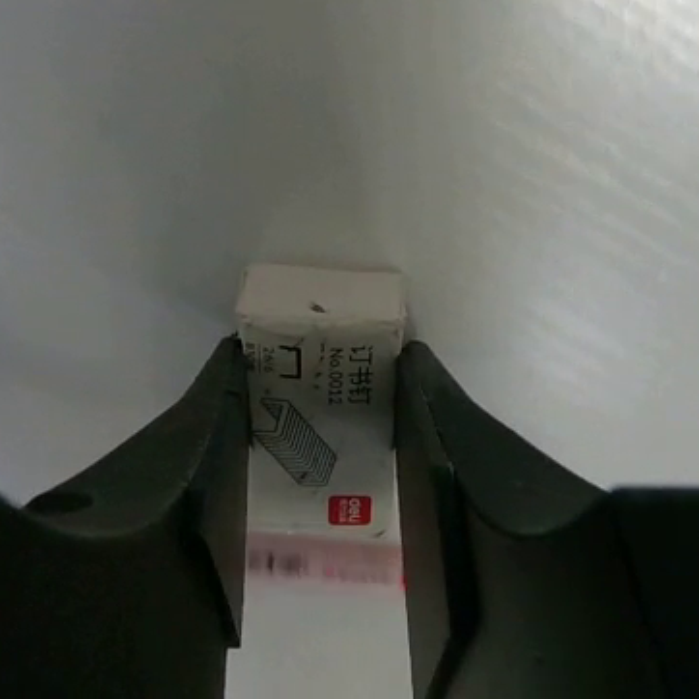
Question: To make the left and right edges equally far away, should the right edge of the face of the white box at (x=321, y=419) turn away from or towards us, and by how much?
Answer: Turn it away from us by 3 degrees.

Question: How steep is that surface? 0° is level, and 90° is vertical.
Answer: 5 degrees.

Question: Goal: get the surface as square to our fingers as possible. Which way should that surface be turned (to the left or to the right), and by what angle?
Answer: Turn it right by 2 degrees.

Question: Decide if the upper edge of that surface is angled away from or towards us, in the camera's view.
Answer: Towards.

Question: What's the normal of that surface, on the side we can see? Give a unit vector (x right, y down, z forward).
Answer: (-0.01, 0.55, -0.83)

